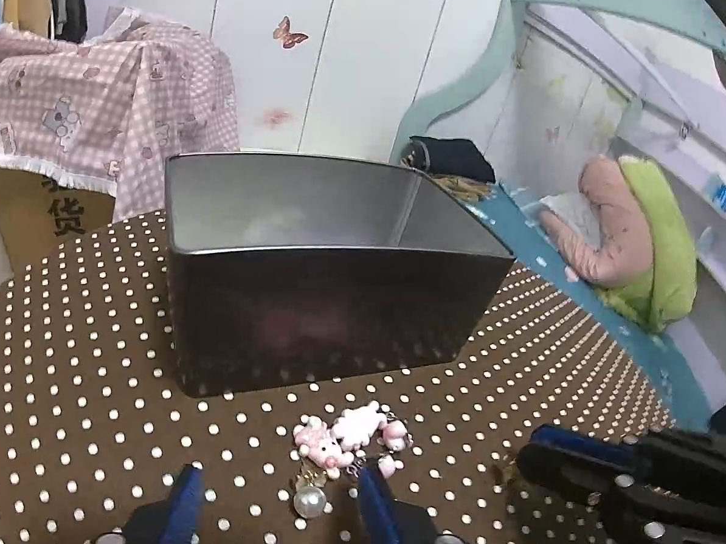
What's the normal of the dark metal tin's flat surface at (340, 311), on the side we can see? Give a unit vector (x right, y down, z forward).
x=0.40, y=0.59, z=-0.70
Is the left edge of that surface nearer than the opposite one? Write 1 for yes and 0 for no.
1
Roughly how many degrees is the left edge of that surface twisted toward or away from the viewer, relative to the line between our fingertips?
15 deg toward the viewer
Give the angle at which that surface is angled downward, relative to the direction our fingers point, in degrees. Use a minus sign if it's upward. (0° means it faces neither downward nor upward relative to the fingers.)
38
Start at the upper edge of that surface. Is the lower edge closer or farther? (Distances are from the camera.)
Farther
